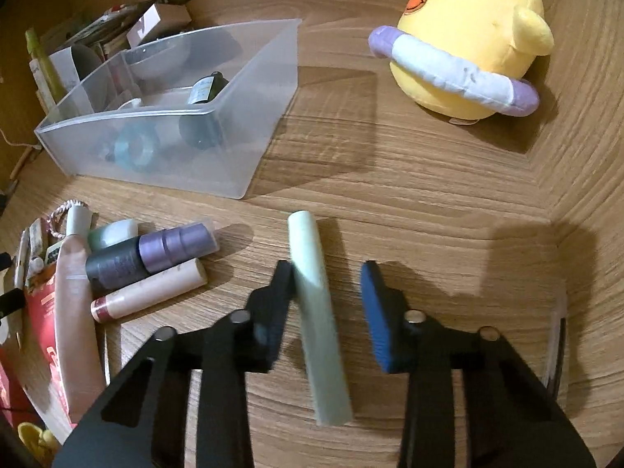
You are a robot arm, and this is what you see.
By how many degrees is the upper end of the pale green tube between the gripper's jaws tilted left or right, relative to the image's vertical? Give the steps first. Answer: Ends: upper (300, 211); lower (337, 425)
Result: 10 degrees left
